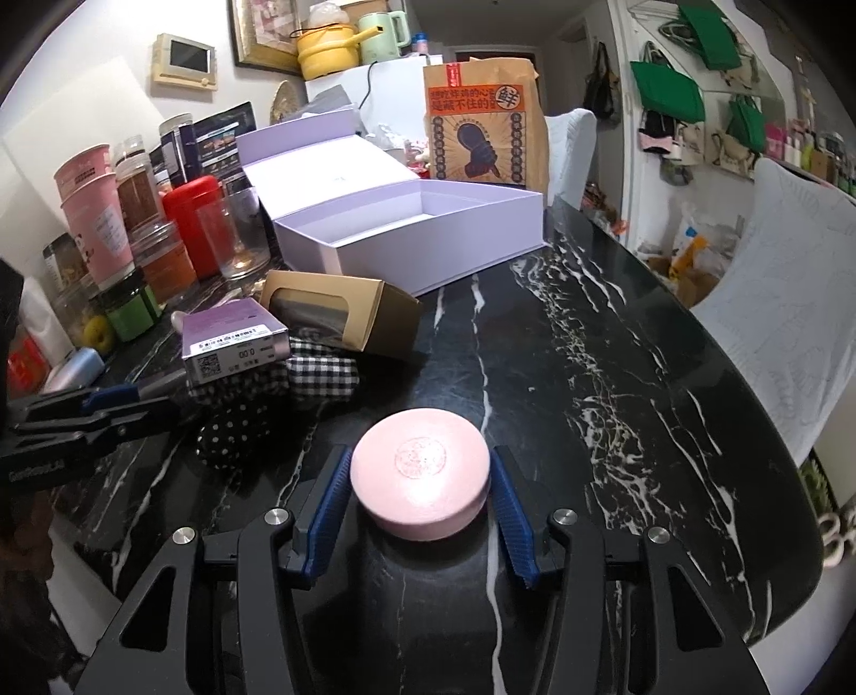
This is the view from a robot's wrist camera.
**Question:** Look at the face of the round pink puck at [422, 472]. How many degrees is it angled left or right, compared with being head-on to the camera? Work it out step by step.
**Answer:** Normal (right, down, forward): (-0.08, -0.78, -0.62)
Result: left by 6 degrees

